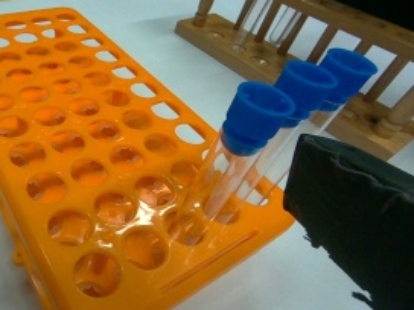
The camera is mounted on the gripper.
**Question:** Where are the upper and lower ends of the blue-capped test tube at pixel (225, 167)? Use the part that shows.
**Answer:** (270, 87) and (182, 243)

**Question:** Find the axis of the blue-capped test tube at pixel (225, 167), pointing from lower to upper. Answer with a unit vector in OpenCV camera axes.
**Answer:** x=0.27, y=-0.61, z=-0.75

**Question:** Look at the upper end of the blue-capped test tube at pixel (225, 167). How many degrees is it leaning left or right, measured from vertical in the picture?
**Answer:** Right by 29 degrees

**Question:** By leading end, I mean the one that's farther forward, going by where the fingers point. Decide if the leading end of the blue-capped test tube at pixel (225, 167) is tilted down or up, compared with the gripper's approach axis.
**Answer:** Down

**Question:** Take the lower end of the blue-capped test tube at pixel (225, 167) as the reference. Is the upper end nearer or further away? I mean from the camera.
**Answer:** Nearer

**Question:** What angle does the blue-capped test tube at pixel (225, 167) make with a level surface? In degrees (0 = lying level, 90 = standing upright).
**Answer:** 82 degrees

